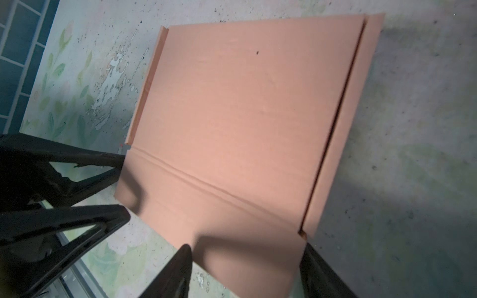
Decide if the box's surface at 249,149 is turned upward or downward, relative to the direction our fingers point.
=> up
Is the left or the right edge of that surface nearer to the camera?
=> right
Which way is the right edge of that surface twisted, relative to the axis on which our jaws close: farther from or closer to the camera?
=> closer
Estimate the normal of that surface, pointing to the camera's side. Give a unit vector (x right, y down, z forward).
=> [-0.45, -0.17, -0.88]
